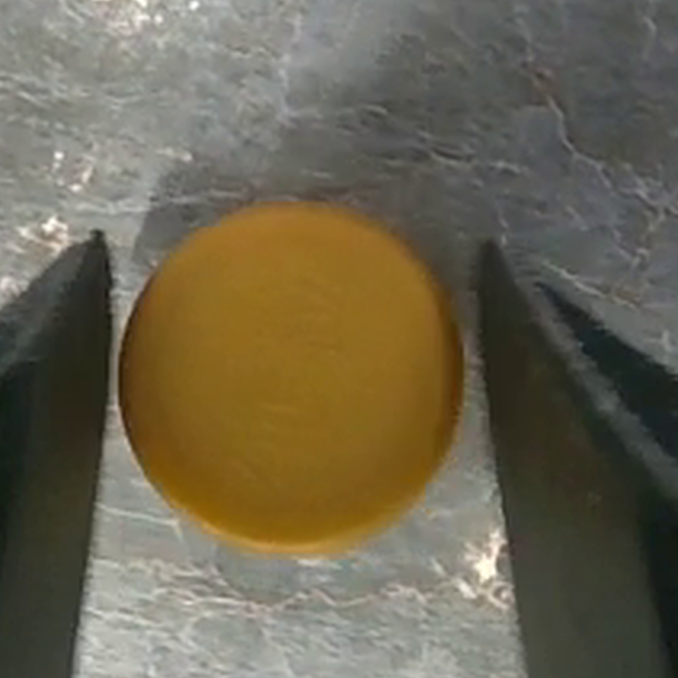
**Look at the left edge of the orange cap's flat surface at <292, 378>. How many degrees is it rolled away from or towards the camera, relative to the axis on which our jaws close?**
3° away from the camera

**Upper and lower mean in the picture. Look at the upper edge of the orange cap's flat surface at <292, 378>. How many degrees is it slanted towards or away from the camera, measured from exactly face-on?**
7° towards the camera

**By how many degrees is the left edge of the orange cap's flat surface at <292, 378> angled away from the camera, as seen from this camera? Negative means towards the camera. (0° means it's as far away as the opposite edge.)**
4

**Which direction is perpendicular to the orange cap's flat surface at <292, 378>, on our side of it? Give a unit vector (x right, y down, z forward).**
x=-0.03, y=0.09, z=-1.00

